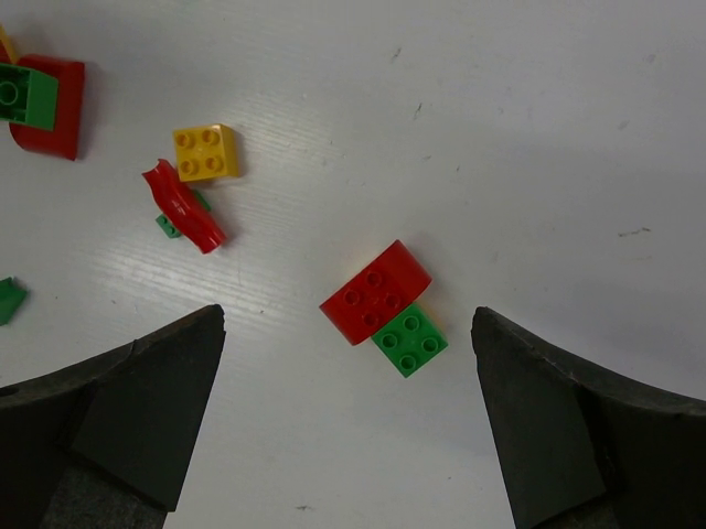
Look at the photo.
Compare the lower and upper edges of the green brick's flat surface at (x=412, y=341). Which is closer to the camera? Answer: Upper.
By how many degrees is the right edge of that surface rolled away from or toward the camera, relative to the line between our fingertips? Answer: 5 deg toward.
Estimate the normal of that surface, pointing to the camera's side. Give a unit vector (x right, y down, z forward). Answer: (-0.12, 0.11, -0.99)
